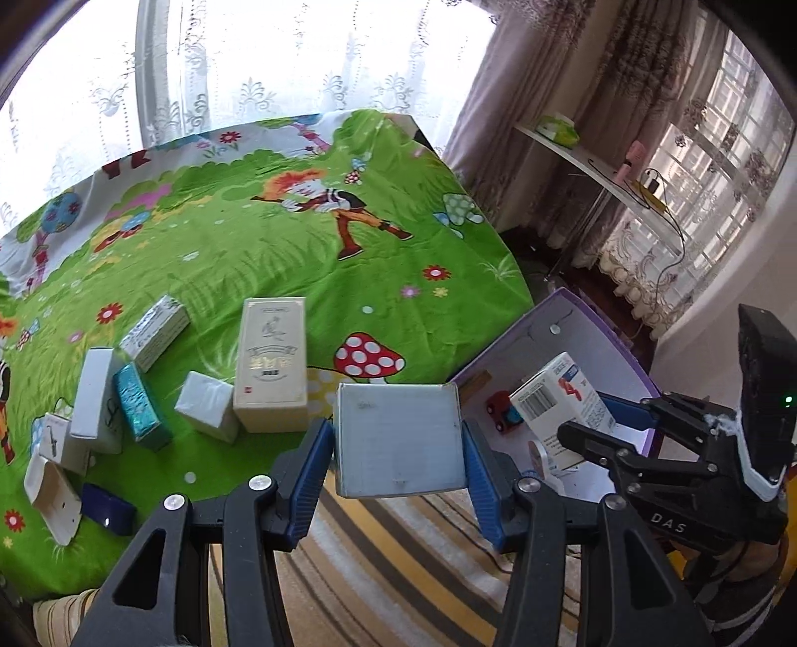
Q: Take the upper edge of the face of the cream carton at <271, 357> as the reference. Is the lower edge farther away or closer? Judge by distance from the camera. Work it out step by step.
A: Normal (right, down, forward): x=0.20, y=-0.60, z=-0.78
Result: closer
